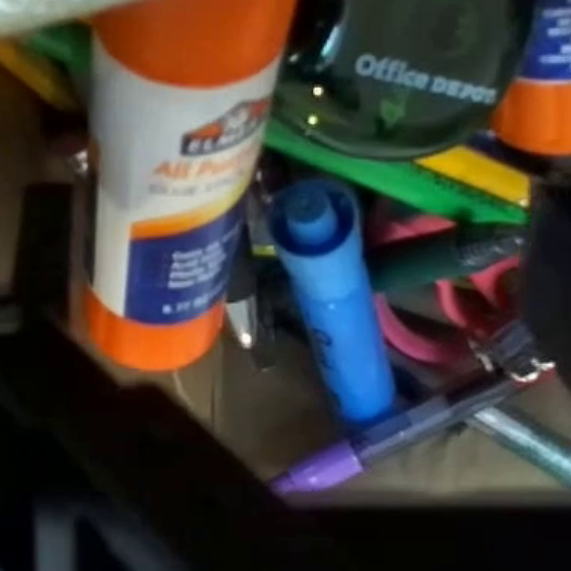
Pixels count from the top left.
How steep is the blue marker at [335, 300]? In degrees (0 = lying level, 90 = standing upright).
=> 1°
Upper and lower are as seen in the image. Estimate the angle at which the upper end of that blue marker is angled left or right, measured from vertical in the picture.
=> 16° left
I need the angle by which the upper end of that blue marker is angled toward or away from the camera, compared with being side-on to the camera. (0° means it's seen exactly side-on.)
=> 64° toward
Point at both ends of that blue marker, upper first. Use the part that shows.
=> [301, 181] and [370, 423]
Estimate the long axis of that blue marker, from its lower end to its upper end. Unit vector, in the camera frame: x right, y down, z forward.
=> (-0.15, -0.46, -0.87)
